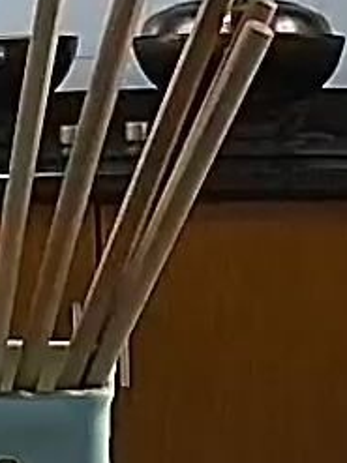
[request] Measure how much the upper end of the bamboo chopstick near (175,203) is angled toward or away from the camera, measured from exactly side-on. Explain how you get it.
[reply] Ends: upper (262,20); lower (89,388)
Axis, lower to upper (right, down, forward): [0.39, -0.83, -0.41]
Result: Toward the camera by 23°.
